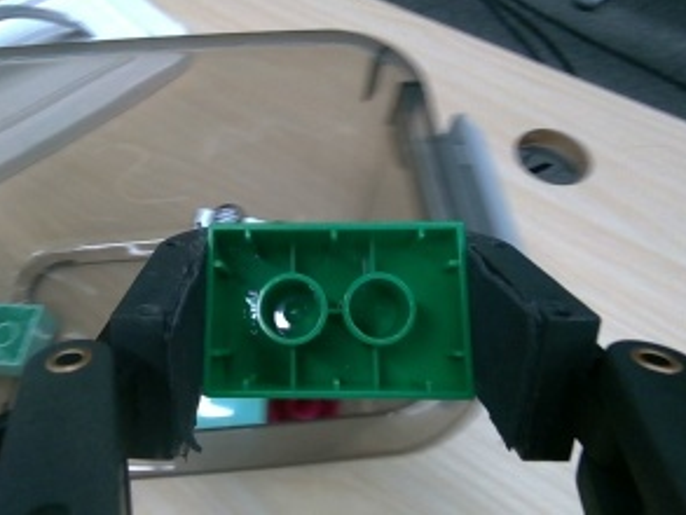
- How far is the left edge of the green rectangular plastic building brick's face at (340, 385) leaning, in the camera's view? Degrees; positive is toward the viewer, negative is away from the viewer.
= 1
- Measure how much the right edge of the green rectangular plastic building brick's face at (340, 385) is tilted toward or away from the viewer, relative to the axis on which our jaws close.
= 5° toward
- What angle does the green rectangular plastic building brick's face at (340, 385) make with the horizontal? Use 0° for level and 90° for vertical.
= 21°
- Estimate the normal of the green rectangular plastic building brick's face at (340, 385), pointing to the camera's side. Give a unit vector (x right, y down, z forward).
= x=0.02, y=-0.15, z=-0.99
